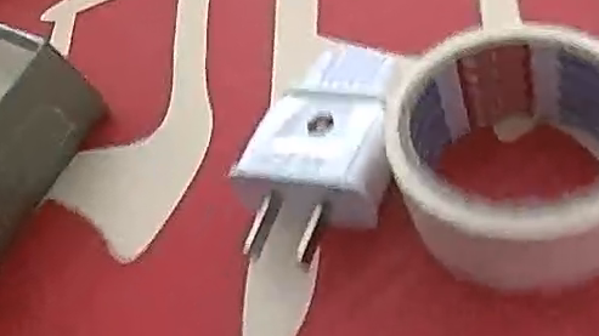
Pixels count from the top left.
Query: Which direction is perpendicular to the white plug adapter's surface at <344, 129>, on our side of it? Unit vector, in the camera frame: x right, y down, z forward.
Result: x=-0.28, y=-0.62, z=-0.73
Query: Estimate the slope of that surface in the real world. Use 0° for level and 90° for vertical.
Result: 8 deg
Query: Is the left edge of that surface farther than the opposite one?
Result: yes
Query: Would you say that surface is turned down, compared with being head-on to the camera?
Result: no
